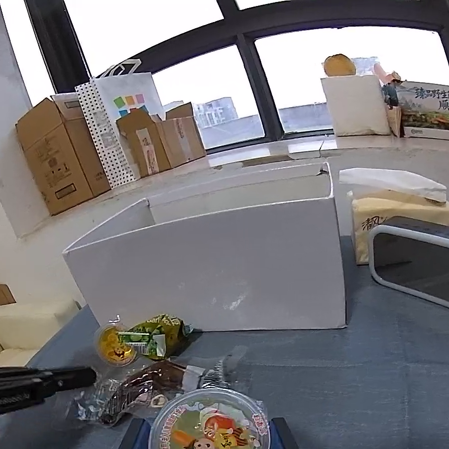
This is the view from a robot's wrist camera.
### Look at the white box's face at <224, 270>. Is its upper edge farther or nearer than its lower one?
Nearer.

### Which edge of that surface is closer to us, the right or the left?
Right.

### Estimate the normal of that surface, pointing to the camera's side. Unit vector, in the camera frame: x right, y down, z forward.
(-0.27, 0.34, -0.90)

